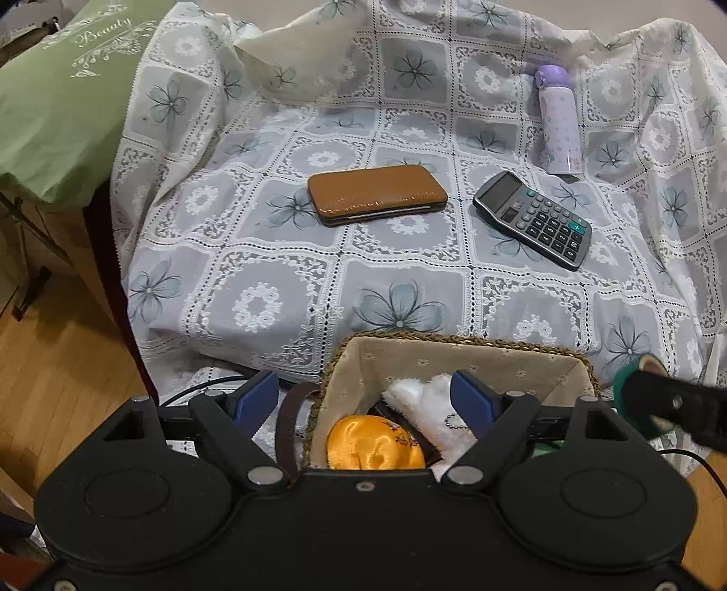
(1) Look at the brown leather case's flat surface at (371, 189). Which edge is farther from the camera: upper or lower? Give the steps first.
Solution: Normal (right, down, forward): (0.07, -0.59, -0.80)
Result: Upper.
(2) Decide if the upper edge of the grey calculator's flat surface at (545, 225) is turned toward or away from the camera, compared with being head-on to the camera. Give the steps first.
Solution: Normal (right, down, forward): (0.06, -0.62, -0.78)
Result: Away.
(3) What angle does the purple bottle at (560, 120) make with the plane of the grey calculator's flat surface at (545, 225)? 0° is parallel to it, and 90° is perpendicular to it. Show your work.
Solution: Ends: upper (552, 64); lower (563, 176)
Axis, lower to upper (right, down, forward): (-0.09, -0.94, -0.33)
Other normal: (0.06, -0.62, -0.78)
Result: 57 degrees.
